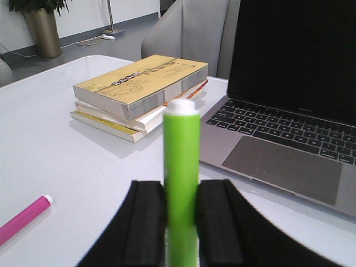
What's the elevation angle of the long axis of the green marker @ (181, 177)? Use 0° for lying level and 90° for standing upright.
71 deg

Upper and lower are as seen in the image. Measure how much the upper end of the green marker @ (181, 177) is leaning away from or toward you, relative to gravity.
18 deg away

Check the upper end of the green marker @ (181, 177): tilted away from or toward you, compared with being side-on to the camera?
toward

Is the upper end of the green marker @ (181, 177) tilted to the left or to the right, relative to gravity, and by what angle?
2 deg right

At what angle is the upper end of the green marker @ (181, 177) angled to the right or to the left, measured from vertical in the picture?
1 deg left

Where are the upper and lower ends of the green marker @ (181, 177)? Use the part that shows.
(180, 99) and (183, 266)

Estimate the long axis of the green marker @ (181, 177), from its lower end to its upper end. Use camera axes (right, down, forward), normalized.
(-0.02, -0.96, -0.27)

